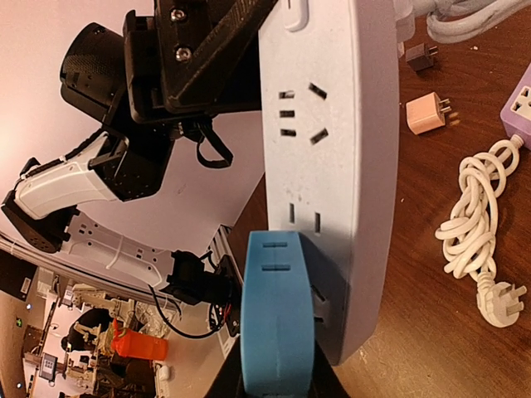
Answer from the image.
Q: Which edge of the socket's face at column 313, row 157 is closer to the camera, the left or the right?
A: right
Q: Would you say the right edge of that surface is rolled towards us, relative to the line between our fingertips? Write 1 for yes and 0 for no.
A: 1
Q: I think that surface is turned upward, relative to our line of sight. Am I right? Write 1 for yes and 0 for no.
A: 0
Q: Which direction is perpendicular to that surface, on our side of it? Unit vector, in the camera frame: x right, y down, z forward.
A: x=-0.77, y=0.23, z=-0.59
